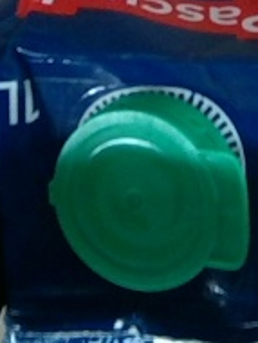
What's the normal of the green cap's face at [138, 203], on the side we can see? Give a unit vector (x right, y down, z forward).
[-0.20, 0.46, -0.86]

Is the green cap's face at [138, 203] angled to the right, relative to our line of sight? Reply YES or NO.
NO

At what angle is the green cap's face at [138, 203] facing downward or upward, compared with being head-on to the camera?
30° down.

